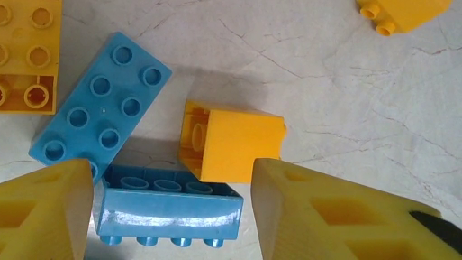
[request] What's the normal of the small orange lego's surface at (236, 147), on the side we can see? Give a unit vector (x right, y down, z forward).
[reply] x=0.44, y=0.20, z=-0.87
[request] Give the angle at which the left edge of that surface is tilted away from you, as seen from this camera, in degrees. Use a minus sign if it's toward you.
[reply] -28
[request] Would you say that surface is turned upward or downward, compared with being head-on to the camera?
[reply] down
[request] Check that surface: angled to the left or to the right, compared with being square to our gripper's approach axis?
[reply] right
